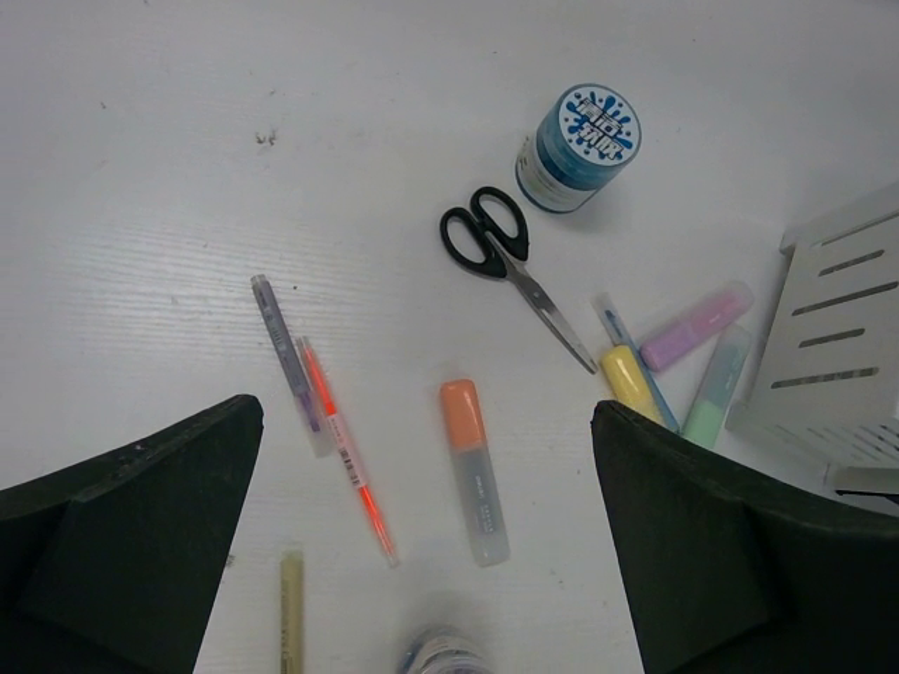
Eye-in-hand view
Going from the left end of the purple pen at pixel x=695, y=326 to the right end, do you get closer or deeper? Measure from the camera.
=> deeper
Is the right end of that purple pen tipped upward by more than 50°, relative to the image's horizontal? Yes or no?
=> no
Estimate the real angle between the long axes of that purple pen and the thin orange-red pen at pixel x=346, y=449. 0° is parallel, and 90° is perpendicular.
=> 84°
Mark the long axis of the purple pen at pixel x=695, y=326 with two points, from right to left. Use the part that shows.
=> x=749, y=289 and x=644, y=360
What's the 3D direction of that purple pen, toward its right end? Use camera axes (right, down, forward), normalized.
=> (0.81, -0.45, 0.37)
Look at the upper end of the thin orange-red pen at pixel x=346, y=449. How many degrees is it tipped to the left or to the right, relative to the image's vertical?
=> 23° left
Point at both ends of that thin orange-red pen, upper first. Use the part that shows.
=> x=299, y=338 and x=395, y=565
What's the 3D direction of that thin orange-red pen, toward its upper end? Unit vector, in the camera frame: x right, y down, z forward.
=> (-0.41, -0.91, 0.10)
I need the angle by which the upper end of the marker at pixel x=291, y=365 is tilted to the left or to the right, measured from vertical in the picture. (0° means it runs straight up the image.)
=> 21° left
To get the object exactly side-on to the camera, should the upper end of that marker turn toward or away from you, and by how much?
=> turn it 7° toward me
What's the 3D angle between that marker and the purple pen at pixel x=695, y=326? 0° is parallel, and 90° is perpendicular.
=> 83°
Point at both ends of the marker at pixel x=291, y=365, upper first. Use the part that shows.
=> x=256, y=275 and x=326, y=454
